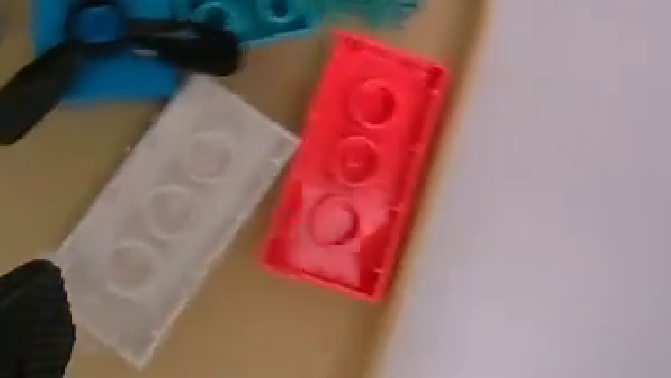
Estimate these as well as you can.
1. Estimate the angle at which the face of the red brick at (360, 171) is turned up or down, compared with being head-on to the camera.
0 deg
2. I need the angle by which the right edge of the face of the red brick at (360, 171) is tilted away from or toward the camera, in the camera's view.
9 deg away
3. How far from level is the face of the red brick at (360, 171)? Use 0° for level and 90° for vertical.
2 deg
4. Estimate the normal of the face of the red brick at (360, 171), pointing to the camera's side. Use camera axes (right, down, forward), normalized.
x=0.12, y=0.02, z=-0.99
